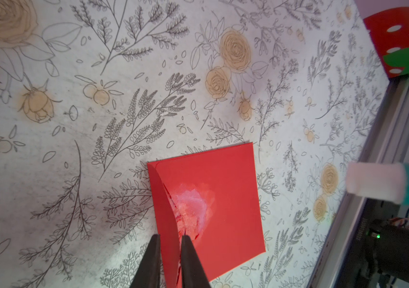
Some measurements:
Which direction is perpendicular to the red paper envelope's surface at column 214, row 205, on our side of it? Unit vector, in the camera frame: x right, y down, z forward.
(0.54, -0.03, -0.84)

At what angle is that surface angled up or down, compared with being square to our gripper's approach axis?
27° up

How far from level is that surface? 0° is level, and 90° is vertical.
1°

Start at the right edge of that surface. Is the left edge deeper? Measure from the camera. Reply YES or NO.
NO

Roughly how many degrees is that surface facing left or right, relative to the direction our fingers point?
25° right

